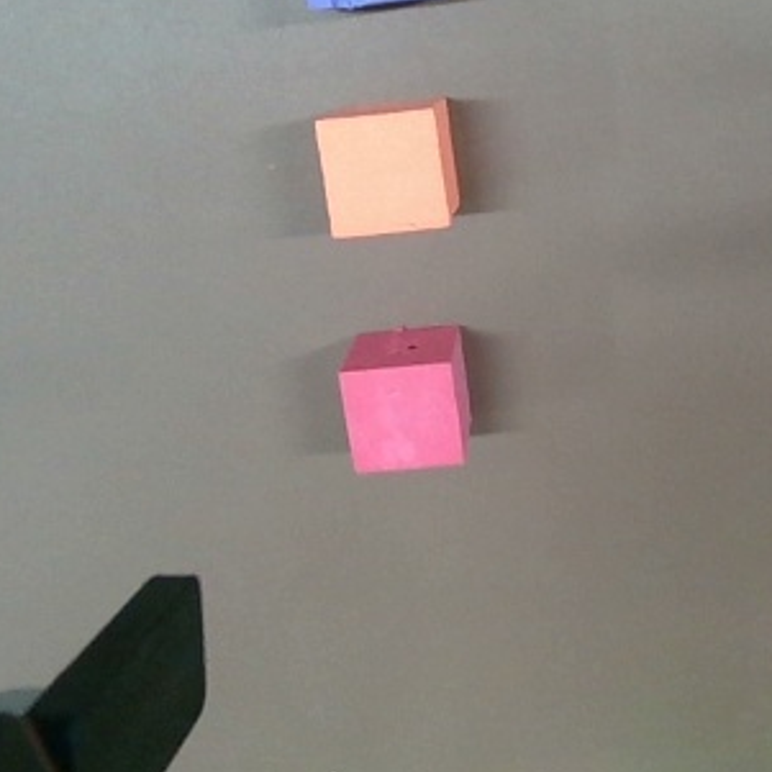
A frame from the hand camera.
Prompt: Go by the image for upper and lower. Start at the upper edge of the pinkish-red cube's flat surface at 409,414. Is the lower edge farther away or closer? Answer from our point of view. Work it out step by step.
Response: Normal (right, down, forward): [-0.16, 0.36, -0.92]
Result: farther away

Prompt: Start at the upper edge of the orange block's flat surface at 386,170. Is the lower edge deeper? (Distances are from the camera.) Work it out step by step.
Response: Normal (right, down, forward): [-0.13, 0.36, -0.92]
Result: yes

